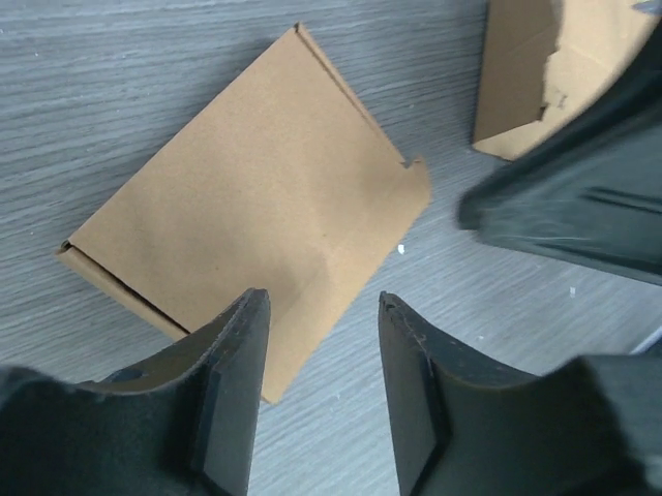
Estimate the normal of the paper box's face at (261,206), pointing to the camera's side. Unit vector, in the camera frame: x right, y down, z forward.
(0.47, 0.06, -0.88)
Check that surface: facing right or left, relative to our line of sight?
Right
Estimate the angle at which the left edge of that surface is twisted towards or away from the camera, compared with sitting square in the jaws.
Towards the camera by 28 deg
